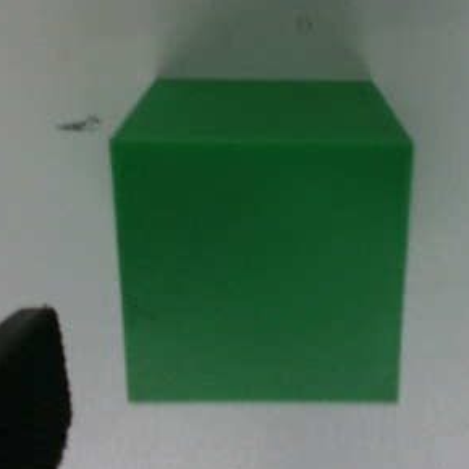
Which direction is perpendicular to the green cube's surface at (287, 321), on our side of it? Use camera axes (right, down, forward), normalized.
[0.01, 0.35, -0.94]
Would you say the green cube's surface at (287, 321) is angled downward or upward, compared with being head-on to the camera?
Down
